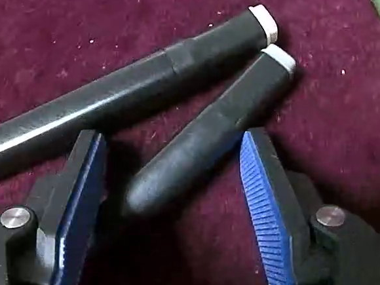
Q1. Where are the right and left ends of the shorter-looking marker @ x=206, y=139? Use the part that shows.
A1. x=289, y=55 and x=120, y=219

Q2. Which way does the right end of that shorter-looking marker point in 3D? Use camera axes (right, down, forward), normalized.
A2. [0.72, -0.69, 0.10]

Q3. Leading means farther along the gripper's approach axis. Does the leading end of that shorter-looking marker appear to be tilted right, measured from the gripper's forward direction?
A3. yes

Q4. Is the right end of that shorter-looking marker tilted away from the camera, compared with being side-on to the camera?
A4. yes

